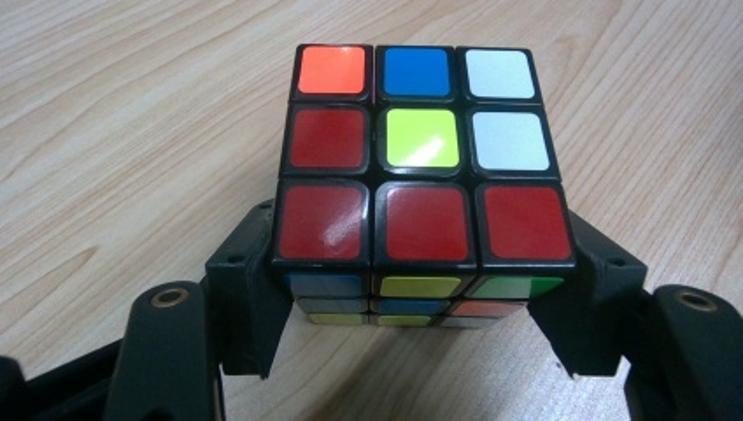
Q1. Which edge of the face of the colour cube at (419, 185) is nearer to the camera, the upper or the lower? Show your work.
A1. Normal (right, down, forward): [-0.01, -0.41, -0.91]
Result: lower

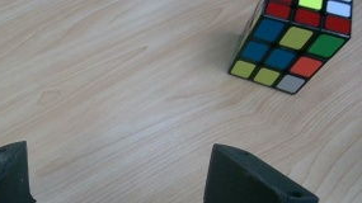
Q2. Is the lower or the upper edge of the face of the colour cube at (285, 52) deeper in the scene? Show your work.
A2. Normal (right, down, forward): [-0.27, 0.68, -0.68]
Result: lower

